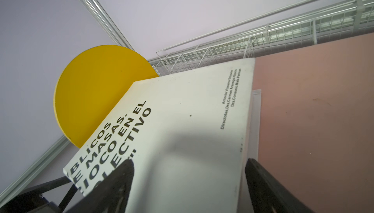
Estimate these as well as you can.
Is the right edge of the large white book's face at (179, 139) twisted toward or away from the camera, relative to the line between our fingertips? Toward
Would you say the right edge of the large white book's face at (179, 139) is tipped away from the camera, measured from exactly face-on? Nope
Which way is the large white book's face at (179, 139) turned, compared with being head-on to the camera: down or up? Up
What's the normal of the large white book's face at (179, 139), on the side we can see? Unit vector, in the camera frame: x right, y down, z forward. x=-0.49, y=-0.56, z=-0.67
